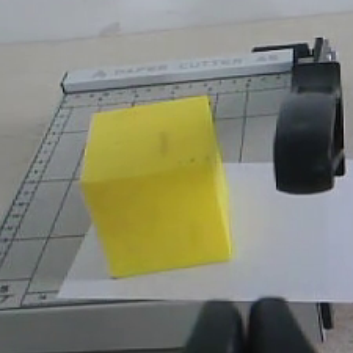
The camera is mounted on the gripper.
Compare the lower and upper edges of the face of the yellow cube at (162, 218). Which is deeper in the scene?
the lower edge
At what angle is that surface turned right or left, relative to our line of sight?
left by 1°
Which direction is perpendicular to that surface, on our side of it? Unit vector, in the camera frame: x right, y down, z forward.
[0.00, 0.60, -0.80]
